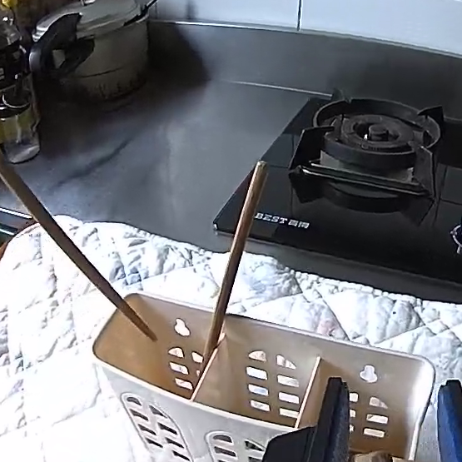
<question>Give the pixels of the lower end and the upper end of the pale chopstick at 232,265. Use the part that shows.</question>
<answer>204,370 and 264,161</answer>
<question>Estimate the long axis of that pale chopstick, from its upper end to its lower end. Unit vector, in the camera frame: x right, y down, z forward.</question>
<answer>[-0.26, 0.90, 0.35]</answer>
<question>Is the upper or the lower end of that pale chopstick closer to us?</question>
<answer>Upper.</answer>
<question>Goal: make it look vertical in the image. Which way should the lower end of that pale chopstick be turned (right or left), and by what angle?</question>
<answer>Turn it right by 16°.</answer>
